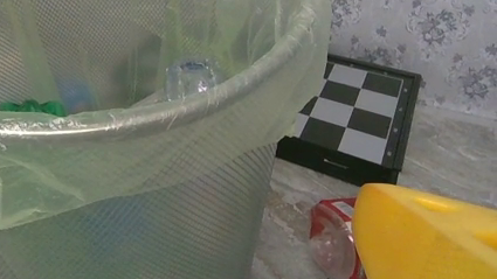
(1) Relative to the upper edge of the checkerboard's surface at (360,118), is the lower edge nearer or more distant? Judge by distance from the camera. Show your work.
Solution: Normal (right, down, forward): x=0.06, y=-0.72, z=-0.69
Result: nearer
